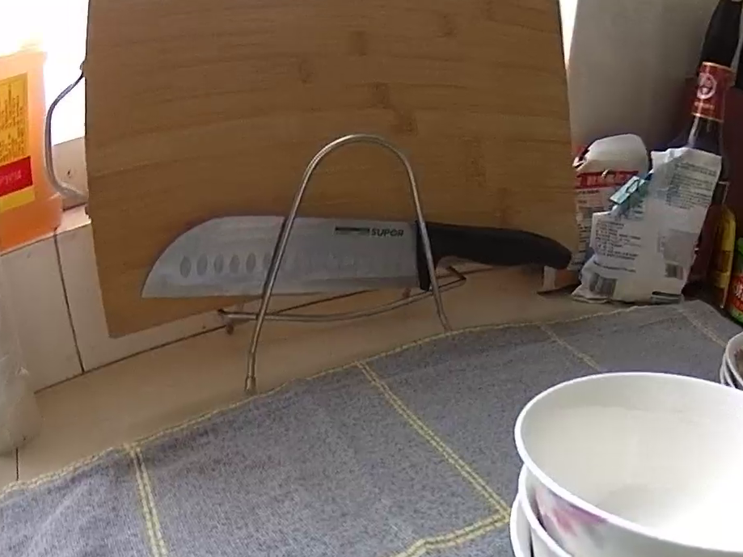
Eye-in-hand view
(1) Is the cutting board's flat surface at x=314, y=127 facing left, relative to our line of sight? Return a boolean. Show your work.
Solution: Normal (right, down, forward): (0.43, -0.02, -0.90)
Result: False
